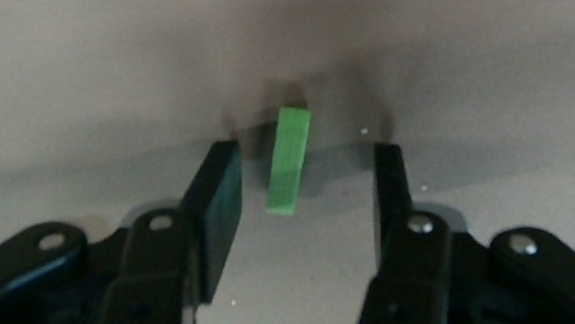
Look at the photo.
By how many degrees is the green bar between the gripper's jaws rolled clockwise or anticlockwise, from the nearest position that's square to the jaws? 9° clockwise
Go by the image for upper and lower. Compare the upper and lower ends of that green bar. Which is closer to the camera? The upper end
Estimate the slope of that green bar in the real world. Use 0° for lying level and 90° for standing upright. 9°
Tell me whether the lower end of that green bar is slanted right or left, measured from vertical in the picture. Left
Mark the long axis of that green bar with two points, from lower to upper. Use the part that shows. [280, 214] and [295, 108]
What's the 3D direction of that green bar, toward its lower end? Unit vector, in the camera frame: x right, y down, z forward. [-0.12, 0.86, 0.50]
